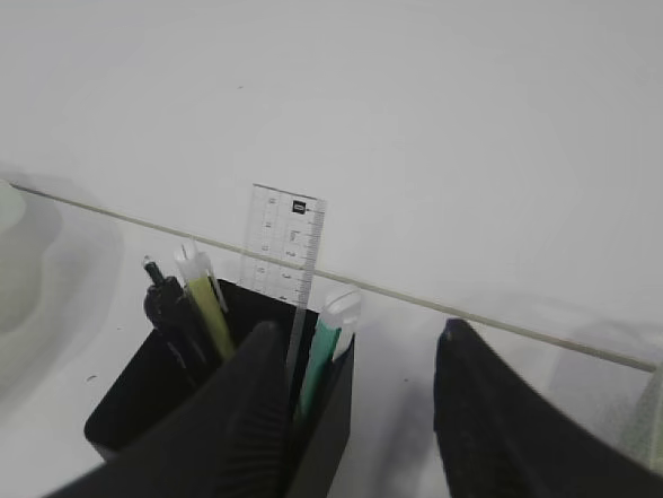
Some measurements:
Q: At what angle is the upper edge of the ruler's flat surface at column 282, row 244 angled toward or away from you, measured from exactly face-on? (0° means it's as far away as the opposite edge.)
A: Toward by 24°
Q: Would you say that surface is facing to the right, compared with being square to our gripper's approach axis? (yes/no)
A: No
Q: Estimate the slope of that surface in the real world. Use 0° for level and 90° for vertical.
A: 63°
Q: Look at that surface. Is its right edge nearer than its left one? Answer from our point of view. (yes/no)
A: Yes
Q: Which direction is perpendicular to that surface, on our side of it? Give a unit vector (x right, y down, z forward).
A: (-0.18, 0.40, -0.90)
